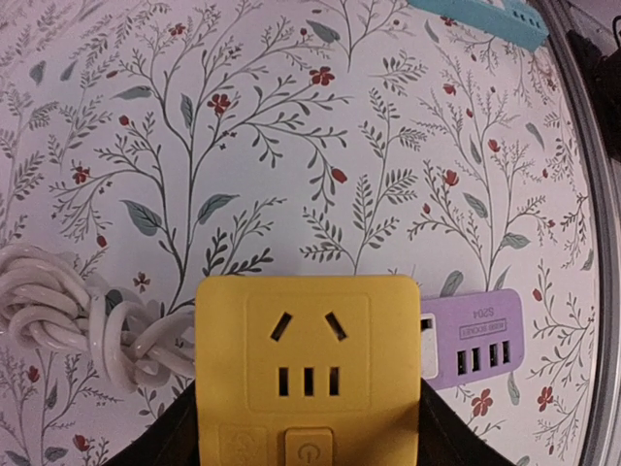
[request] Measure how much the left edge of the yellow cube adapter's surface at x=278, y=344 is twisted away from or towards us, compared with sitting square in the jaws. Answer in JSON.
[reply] {"direction": "towards", "degrees": 2}
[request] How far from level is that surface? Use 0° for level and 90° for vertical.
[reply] 5 degrees
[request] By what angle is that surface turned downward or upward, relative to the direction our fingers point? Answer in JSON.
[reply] {"direction": "up", "degrees": 39}
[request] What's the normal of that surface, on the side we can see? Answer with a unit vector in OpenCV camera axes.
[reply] x=0.04, y=-0.23, z=-0.97
